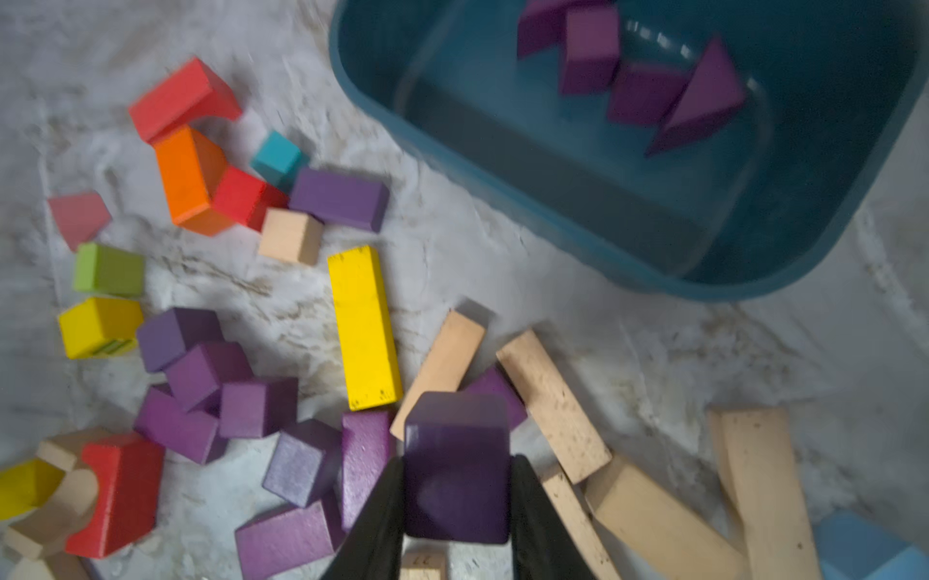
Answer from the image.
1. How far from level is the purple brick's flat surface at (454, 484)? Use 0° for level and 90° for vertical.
5 degrees
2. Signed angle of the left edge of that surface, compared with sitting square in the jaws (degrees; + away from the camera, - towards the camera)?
3
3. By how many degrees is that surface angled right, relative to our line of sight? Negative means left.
-4
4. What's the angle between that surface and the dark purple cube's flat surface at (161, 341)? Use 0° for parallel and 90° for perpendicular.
4 degrees
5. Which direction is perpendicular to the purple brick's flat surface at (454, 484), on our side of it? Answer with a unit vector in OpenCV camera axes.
[-0.04, -0.12, -0.99]
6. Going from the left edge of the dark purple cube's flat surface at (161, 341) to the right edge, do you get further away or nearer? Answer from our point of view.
nearer
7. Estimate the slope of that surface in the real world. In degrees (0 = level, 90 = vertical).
1 degree
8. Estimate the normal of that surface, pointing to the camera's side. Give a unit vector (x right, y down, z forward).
[-0.11, -0.14, -0.98]
